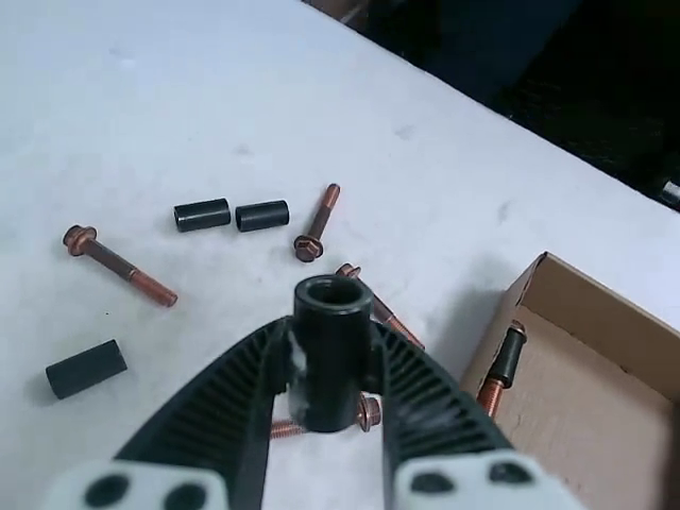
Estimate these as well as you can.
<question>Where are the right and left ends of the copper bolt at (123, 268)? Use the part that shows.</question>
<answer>(174, 302) and (66, 231)</answer>
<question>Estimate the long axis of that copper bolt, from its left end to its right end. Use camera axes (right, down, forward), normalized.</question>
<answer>x=0.84, y=0.52, z=-0.13</answer>
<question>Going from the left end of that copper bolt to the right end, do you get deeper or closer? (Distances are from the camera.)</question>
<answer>Closer.</answer>
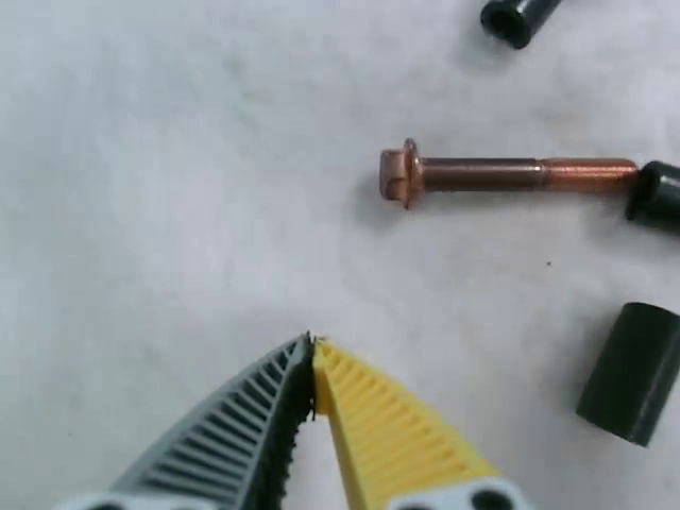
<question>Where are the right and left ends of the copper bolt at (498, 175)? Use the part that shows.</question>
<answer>(637, 174) and (379, 176)</answer>
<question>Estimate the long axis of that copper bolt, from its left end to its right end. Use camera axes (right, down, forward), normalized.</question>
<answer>x=1.00, y=-0.01, z=-0.01</answer>
